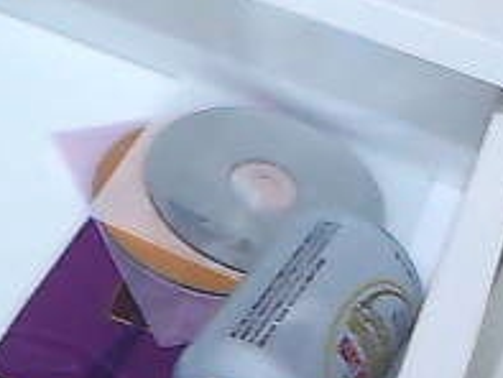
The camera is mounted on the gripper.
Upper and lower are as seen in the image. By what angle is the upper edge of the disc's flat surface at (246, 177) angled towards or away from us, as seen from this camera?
49° away.
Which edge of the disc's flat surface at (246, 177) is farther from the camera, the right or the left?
Right.
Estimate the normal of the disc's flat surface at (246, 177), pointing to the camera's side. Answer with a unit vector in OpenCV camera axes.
[0.19, -0.73, -0.65]
